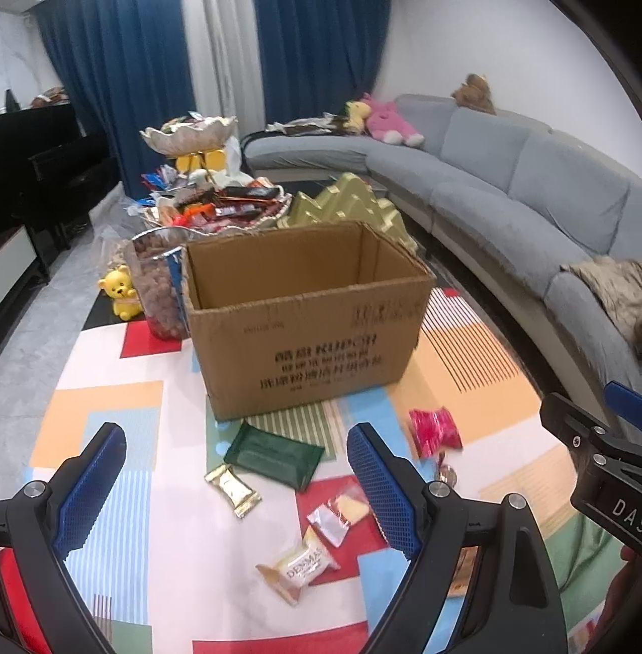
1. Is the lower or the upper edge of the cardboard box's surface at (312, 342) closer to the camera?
Upper.
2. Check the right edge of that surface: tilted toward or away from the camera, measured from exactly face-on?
Away.
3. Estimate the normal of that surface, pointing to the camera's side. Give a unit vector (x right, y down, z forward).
(0.34, 0.63, -0.70)
